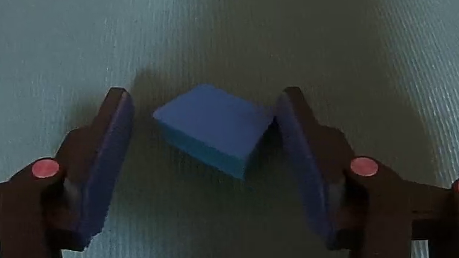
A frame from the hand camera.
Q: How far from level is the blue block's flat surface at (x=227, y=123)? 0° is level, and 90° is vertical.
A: 21 degrees
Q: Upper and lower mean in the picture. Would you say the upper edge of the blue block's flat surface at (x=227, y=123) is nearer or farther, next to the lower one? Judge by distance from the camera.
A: Farther
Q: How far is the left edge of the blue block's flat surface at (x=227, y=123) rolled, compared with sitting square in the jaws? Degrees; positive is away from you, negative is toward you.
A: 5
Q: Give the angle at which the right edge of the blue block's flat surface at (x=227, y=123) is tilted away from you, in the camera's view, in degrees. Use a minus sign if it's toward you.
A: -3
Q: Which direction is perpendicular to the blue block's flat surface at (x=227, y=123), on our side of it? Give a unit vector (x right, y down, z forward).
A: x=-0.04, y=-0.66, z=-0.75
